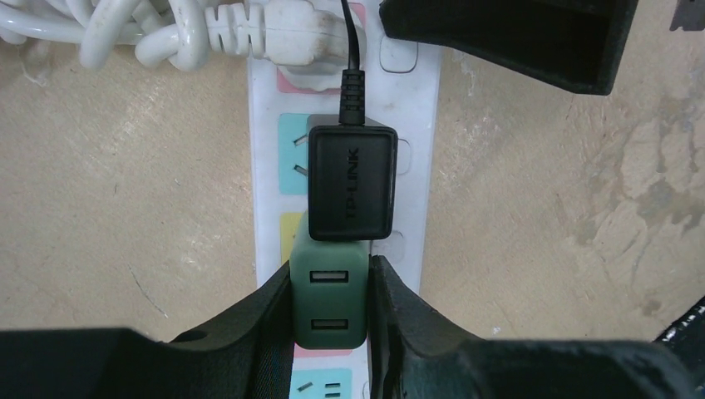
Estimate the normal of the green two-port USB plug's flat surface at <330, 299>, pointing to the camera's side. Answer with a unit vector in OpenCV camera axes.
(0.05, 0.22, -0.97)

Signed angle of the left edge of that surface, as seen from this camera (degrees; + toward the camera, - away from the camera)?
0

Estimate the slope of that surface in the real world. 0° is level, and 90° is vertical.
4 degrees

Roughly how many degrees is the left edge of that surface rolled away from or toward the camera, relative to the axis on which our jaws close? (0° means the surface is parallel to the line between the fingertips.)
Toward by 3 degrees

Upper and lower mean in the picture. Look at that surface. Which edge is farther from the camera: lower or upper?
Lower

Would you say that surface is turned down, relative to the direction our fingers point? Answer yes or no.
No

